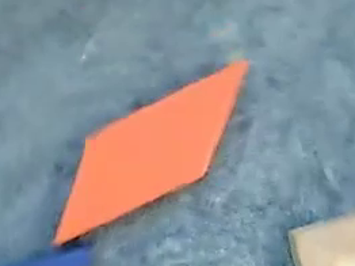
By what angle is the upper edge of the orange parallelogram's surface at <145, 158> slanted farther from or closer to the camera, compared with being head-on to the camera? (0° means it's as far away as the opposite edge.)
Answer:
4 degrees farther from the camera.
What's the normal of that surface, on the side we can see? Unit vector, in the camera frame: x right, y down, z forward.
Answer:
x=0.03, y=-0.11, z=-0.99
